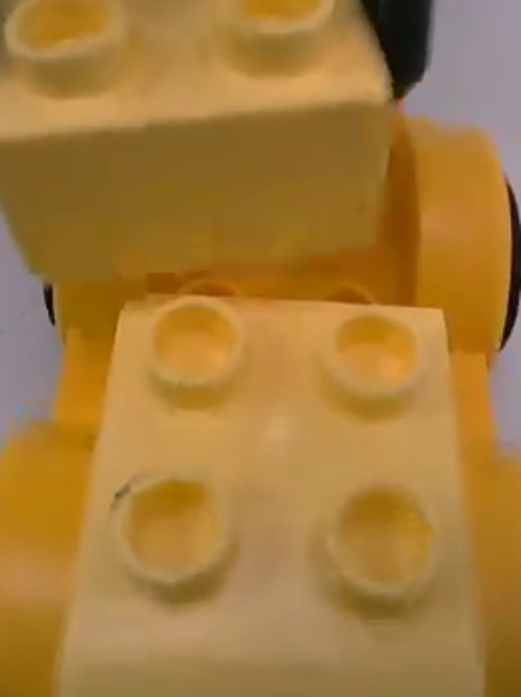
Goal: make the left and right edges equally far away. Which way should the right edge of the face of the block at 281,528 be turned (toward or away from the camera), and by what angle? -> turn it 1 degree away from the camera
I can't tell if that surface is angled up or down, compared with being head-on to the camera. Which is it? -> up
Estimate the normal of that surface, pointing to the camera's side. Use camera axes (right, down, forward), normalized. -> [-0.03, -0.48, -0.88]
